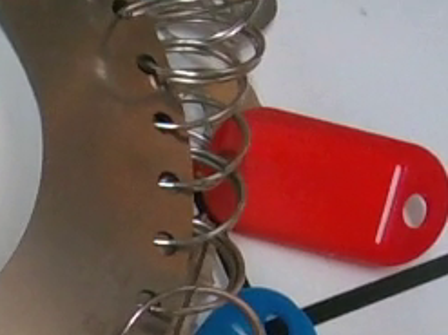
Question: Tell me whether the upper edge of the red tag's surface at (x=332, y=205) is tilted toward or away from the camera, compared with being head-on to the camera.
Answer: Away

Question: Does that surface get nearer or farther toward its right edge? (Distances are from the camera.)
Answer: Farther

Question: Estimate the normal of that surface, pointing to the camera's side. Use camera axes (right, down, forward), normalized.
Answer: [0.55, -0.25, -0.80]

